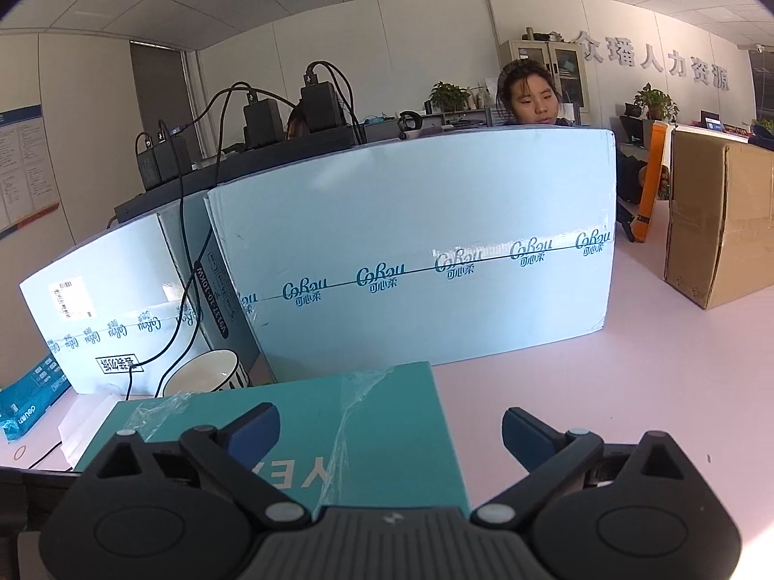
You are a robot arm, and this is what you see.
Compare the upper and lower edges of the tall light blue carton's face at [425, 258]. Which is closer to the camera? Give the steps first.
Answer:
Normal (right, down, forward): x=0.03, y=0.42, z=-0.91
Result: upper
